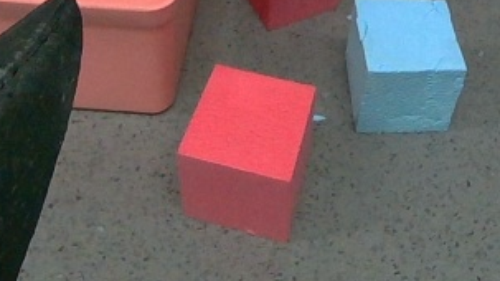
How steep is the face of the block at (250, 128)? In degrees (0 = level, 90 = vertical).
1°
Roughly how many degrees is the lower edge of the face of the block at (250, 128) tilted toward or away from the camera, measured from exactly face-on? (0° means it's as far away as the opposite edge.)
35° toward the camera
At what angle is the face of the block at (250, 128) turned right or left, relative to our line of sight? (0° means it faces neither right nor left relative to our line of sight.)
0°
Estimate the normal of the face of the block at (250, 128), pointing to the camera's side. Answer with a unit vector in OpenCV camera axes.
x=0.00, y=-0.57, z=-0.82
